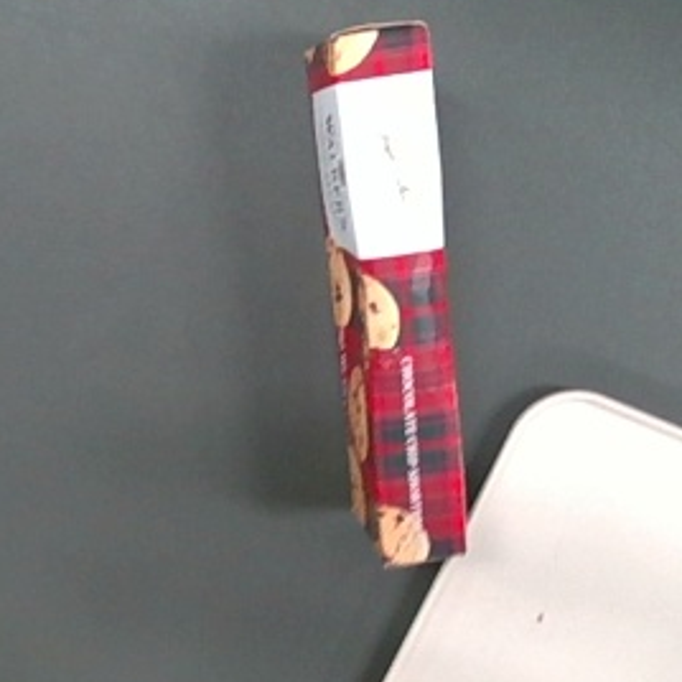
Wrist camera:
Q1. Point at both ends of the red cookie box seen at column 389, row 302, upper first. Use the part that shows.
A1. column 360, row 27 and column 416, row 563

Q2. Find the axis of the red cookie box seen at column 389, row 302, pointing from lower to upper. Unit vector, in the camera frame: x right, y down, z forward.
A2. [-0.12, -0.97, -0.20]

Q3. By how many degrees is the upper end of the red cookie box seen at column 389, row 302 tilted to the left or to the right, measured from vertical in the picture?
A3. to the left by 6 deg

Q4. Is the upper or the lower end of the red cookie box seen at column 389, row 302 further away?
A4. the lower end

